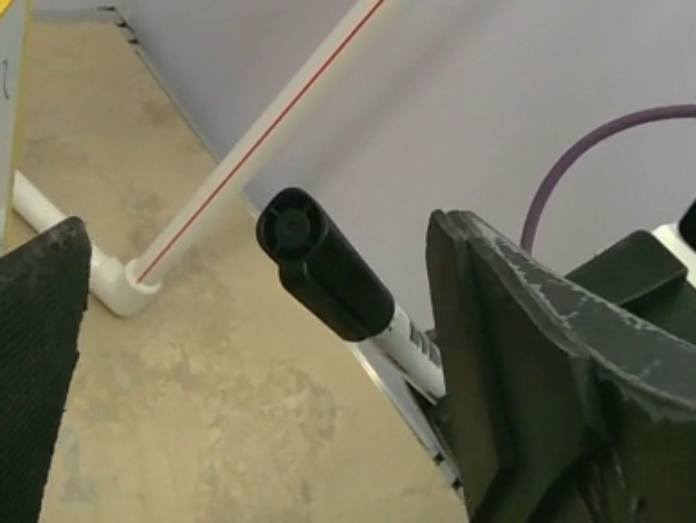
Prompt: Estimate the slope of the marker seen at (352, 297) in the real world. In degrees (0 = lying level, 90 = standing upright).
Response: 26°

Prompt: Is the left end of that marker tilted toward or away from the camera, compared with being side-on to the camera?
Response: Toward

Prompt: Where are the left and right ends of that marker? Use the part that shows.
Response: (263, 208) and (448, 391)

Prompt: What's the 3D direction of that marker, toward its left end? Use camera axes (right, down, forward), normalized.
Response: (-0.38, -0.40, -0.83)

